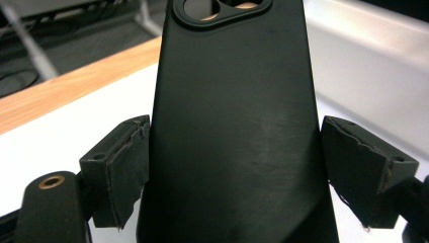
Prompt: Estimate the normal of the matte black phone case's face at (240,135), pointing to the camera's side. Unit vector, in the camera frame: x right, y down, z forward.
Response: (-0.04, -0.35, -0.94)

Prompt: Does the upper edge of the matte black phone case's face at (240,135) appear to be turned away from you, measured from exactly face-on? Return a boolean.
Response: True

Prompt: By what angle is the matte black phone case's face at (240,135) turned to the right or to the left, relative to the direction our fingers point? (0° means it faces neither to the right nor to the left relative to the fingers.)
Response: 3° to the left

